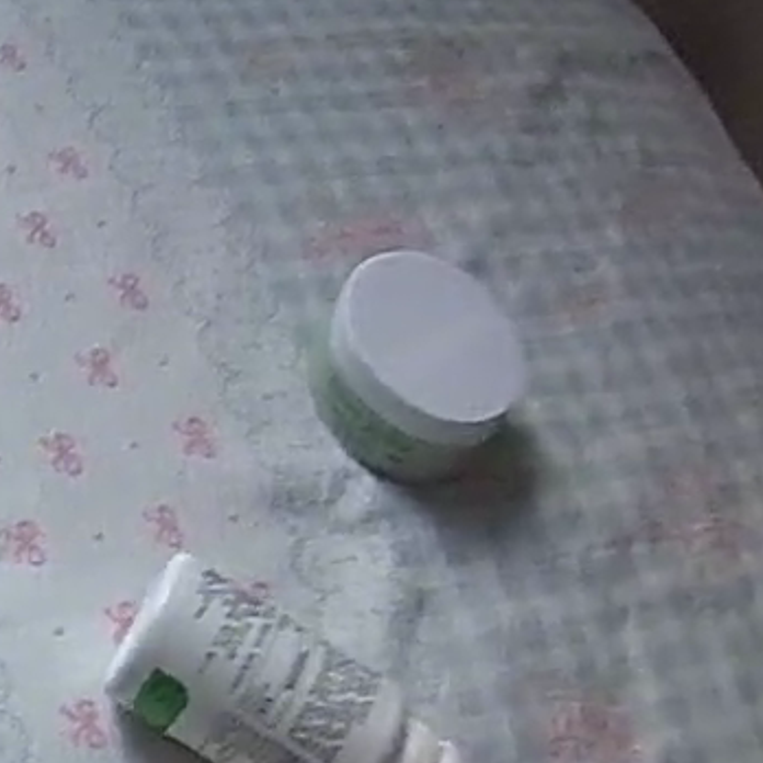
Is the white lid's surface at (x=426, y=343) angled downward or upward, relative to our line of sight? up
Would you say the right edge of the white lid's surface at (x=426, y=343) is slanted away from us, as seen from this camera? yes
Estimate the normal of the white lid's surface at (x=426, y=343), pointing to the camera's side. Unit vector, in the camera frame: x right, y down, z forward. (0.33, -0.53, -0.78)
